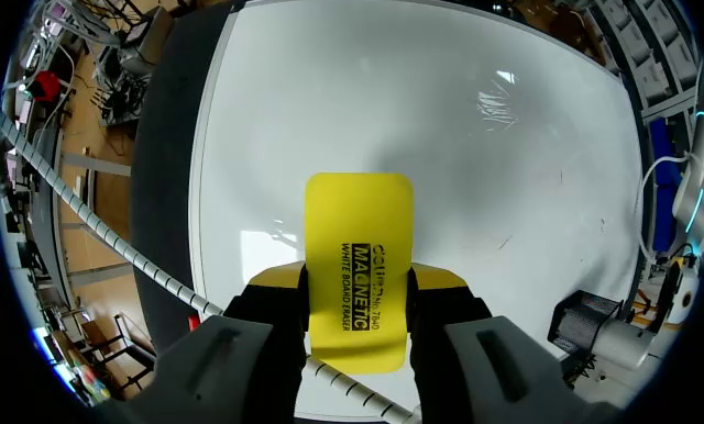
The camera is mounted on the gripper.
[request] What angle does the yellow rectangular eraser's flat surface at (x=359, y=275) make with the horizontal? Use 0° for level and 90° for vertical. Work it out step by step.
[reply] Normal (right, down, forward): (0.02, 0.03, -1.00)
Up: (-0.02, 0.06, -1.00)
Result: 3 degrees
